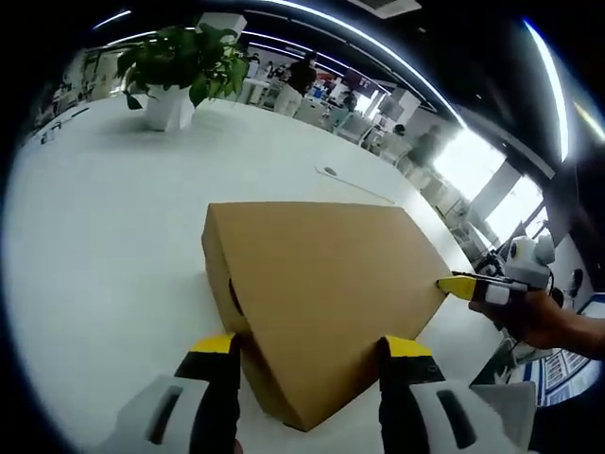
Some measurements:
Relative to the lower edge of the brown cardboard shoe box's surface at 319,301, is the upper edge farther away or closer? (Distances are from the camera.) farther away
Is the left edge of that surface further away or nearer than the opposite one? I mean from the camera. nearer
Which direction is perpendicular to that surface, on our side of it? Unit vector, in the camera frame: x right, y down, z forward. x=0.39, y=-0.67, z=-0.63
